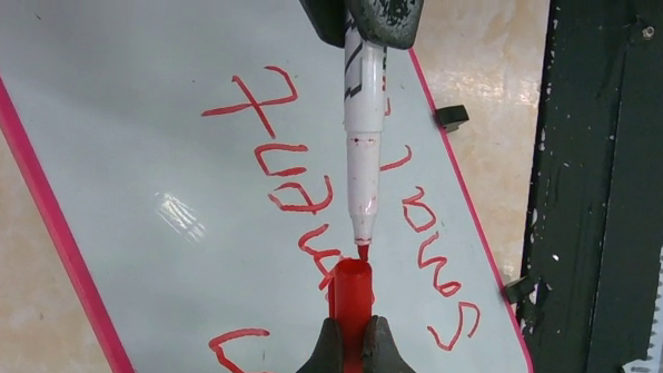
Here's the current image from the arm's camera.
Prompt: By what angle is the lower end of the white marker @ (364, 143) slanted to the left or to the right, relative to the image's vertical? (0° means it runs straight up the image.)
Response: 1° to the left

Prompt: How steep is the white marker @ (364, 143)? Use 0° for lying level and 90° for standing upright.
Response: 20°

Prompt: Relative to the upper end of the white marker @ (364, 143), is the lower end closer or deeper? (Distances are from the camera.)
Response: deeper

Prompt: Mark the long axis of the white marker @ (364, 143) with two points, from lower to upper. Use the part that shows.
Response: (362, 259) and (365, 13)

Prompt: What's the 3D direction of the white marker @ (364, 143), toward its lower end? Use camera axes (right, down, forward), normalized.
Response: [0.01, 0.96, 0.27]

